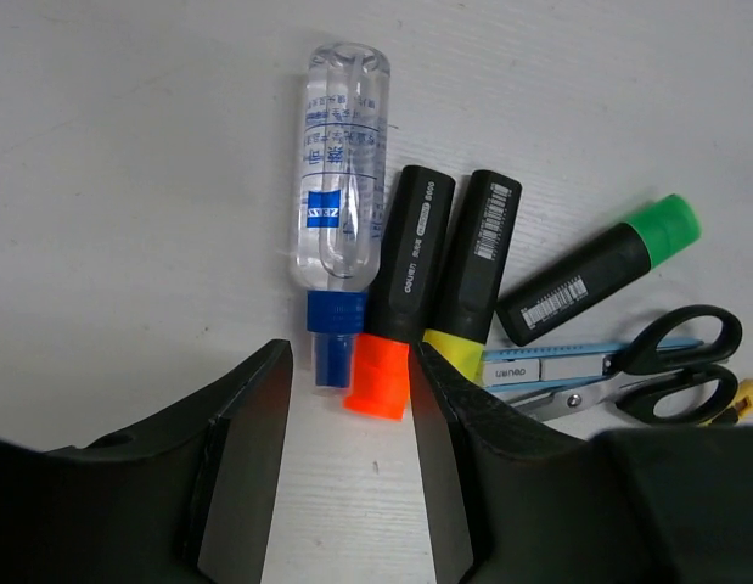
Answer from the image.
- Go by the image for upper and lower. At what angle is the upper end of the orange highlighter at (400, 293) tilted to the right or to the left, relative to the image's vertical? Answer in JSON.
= {"direction": "right", "degrees": 15}
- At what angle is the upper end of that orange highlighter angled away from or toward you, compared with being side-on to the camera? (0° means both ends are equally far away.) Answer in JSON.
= {"direction": "away", "degrees": 5}
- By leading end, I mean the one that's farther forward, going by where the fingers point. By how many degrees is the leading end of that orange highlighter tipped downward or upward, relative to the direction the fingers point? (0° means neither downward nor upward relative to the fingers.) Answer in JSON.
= {"direction": "up", "degrees": 36}
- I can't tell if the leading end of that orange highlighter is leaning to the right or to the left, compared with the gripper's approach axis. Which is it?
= right
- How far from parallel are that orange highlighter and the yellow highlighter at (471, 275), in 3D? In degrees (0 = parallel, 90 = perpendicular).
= 2°
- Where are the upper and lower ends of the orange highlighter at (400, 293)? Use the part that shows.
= (433, 169) and (368, 414)
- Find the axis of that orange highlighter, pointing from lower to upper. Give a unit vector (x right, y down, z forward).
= x=0.26, y=-0.96, z=0.08
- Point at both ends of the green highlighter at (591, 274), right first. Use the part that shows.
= (693, 210) and (503, 328)
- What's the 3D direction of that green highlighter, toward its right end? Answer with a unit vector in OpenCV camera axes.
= x=0.85, y=-0.50, z=0.13
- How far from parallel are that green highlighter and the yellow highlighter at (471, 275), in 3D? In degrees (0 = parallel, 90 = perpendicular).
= 43°
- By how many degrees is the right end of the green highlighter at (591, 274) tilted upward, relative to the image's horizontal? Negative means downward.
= 32
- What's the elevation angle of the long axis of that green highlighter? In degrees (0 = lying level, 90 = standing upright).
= 3°
